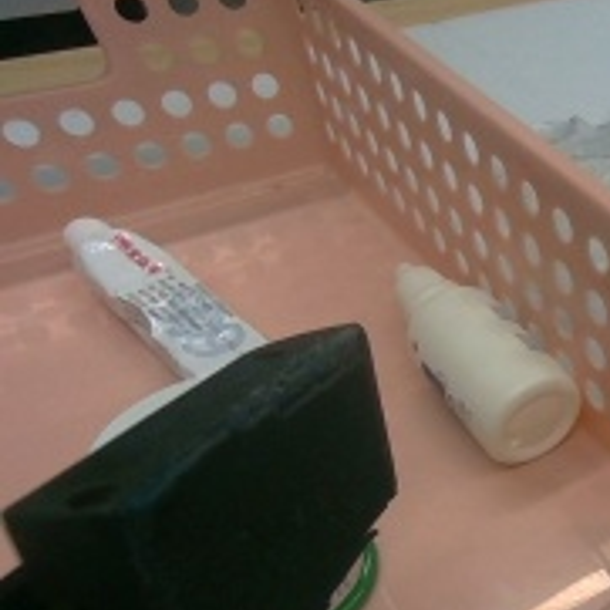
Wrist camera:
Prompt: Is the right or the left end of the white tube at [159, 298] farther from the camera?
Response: Left.

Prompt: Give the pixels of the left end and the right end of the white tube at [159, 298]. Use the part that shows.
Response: [76, 219] and [232, 368]

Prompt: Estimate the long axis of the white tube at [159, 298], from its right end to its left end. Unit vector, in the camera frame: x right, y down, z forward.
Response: (-0.51, -0.50, 0.70)

